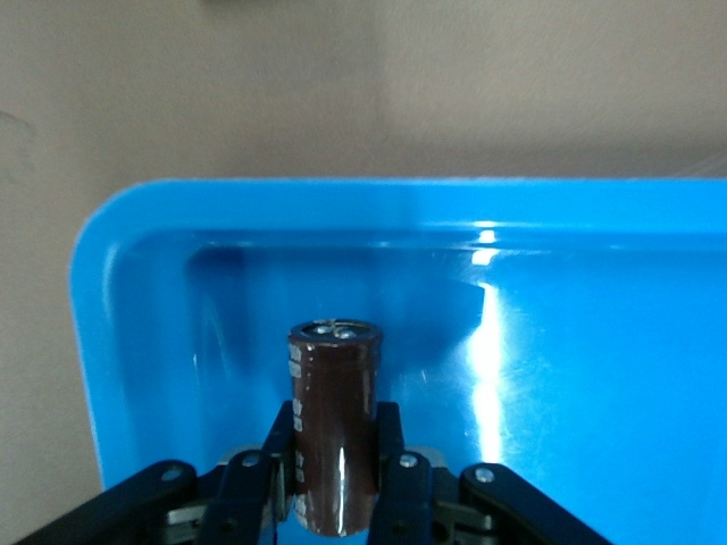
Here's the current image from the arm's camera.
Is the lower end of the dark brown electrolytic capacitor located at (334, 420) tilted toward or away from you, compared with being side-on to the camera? Away
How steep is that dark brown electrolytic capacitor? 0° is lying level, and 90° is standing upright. 7°
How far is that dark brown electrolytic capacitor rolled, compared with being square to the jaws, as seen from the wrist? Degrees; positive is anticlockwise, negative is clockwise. -2
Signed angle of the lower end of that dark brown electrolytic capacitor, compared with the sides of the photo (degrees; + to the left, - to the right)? 1
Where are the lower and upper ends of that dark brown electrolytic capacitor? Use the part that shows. (333, 536) and (335, 319)
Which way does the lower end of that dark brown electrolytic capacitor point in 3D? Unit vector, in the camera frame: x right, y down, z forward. [-0.02, 0.99, 0.10]
